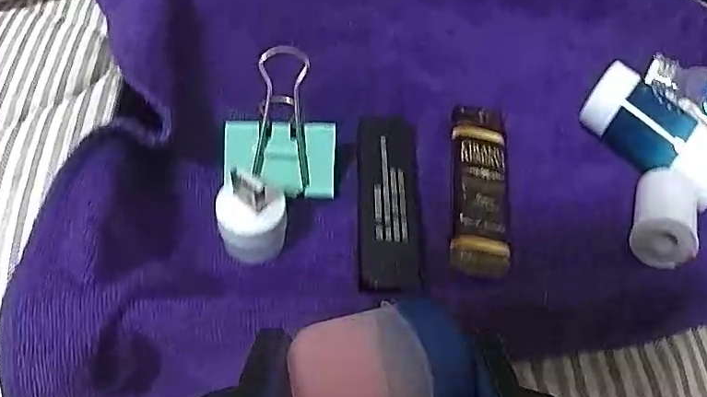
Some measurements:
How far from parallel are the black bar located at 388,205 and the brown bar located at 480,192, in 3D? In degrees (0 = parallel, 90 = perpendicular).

6°

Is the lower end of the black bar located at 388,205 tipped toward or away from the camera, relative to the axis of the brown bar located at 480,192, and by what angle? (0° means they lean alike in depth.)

0°

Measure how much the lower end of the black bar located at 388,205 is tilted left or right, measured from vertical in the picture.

Right by 2°

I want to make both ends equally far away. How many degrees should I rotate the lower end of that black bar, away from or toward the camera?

Turn it away from the camera by 37°

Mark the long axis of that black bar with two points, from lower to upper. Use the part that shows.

391,294 and 385,116

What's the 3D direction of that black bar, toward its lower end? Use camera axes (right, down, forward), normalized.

x=-0.01, y=0.80, z=-0.60

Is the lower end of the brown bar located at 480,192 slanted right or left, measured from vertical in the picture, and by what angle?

Right by 2°

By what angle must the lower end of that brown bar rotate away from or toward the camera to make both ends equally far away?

Turn it away from the camera by 39°

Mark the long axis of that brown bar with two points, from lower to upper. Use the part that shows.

482,278 and 476,107

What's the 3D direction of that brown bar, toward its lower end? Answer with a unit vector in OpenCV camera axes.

x=-0.11, y=0.80, z=-0.59

